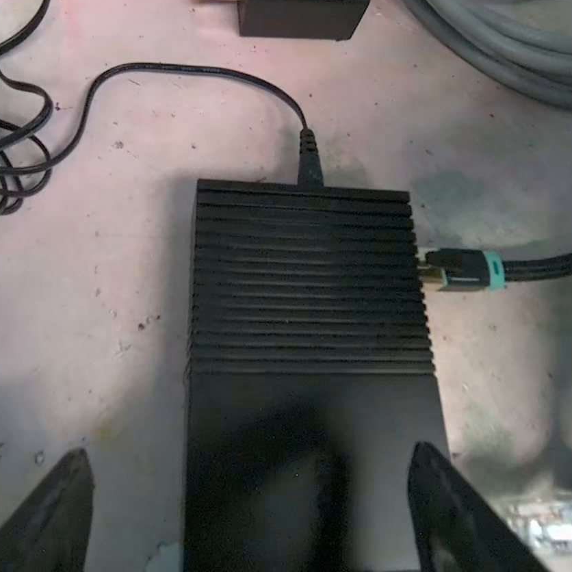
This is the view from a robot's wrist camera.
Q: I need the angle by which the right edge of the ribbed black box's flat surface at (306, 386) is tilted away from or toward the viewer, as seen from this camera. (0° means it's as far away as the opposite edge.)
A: 16 degrees away from the viewer
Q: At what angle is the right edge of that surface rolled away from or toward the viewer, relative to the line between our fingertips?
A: 9 degrees away from the viewer
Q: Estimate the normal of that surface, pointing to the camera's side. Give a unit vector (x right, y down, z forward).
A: (0.23, -0.27, -0.93)
